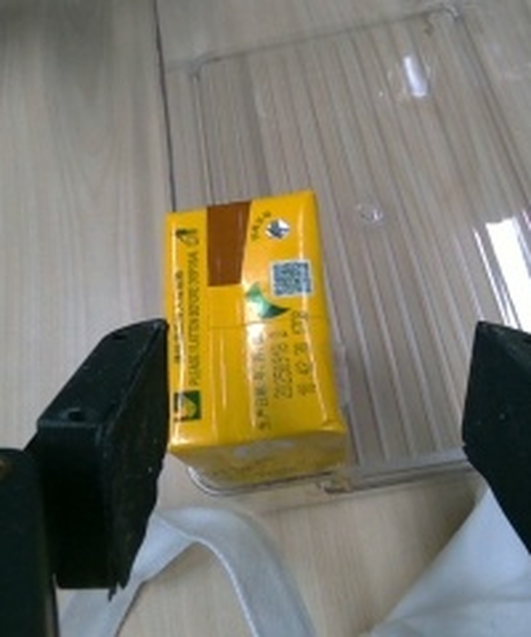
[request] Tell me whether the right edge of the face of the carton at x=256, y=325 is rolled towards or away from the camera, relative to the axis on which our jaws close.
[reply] towards
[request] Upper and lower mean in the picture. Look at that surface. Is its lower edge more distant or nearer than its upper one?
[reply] nearer
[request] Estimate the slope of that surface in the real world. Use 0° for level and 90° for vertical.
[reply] 0°
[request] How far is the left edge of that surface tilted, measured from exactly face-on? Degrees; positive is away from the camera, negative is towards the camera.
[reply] 10
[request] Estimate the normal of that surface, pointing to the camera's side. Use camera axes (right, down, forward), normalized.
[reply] [-0.14, -0.40, -0.91]
